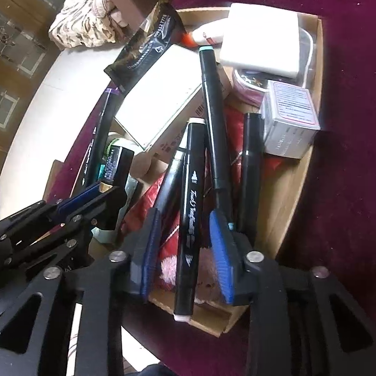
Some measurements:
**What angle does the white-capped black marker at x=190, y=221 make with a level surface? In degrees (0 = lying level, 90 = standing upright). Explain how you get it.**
Ends: lower x=181, y=322; upper x=198, y=119
Axis, upper to lower (right, down, forward): (-0.08, 0.98, -0.16)
Up: (-0.37, -0.17, -0.91)
Result: 1 degree

